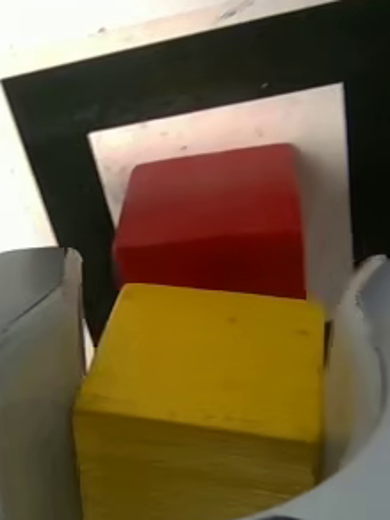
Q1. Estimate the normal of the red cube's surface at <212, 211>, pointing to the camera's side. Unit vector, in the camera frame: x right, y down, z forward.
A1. x=-0.13, y=-0.81, z=-0.57

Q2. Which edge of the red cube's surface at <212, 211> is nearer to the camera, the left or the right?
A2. Right

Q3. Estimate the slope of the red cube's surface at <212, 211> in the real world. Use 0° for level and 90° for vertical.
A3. 89°

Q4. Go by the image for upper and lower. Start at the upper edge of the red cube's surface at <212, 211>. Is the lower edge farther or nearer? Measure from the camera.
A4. Nearer

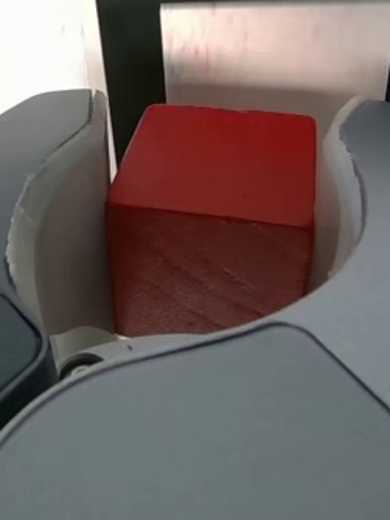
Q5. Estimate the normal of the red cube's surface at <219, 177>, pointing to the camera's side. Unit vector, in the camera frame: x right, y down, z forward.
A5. x=0.01, y=-0.70, z=-0.71

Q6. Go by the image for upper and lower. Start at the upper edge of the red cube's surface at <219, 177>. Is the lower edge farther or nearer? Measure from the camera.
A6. Nearer

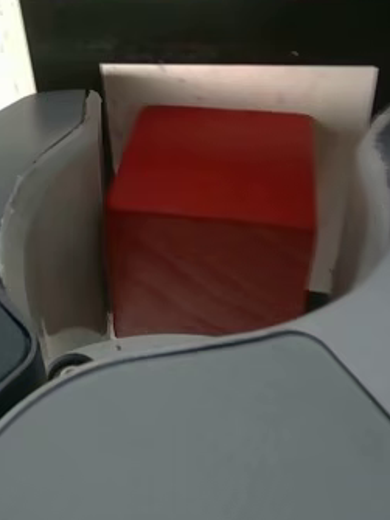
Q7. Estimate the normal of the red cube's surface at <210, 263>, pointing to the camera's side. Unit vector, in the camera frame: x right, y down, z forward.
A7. x=-0.13, y=0.61, z=-0.78

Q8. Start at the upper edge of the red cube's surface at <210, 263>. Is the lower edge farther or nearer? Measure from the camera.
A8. Farther

